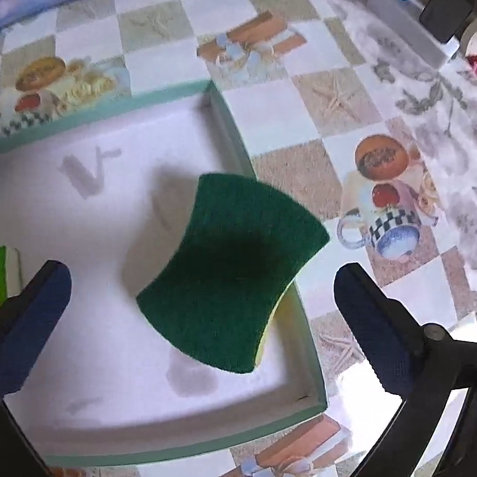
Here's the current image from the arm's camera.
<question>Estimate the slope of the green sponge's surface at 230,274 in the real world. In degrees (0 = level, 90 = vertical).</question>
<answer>22 deg</answer>
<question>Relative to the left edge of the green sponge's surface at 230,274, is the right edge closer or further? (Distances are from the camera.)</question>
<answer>Closer</answer>
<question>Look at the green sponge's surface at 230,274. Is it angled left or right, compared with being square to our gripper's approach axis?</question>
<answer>Left</answer>
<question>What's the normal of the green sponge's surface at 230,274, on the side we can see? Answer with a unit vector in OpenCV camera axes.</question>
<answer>x=-0.27, y=-0.10, z=-0.96</answer>
